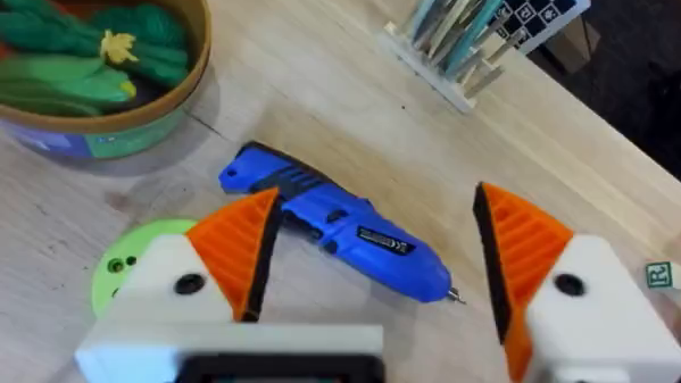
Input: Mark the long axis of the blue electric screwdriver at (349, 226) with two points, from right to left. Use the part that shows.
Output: (462, 305) and (238, 149)
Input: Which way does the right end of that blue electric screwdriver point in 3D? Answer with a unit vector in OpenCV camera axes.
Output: x=0.81, y=0.58, z=0.10
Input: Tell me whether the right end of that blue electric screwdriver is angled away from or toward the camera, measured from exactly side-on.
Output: Away.
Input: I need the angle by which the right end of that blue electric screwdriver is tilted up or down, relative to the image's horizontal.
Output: Down by 35°.
